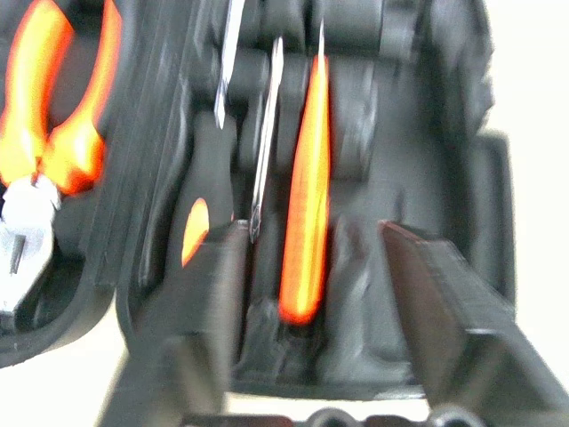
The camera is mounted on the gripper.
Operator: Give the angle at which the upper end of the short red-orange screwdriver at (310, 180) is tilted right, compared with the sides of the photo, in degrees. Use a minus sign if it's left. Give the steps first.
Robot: Ends: upper (324, 24); lower (296, 325)
Result: 5
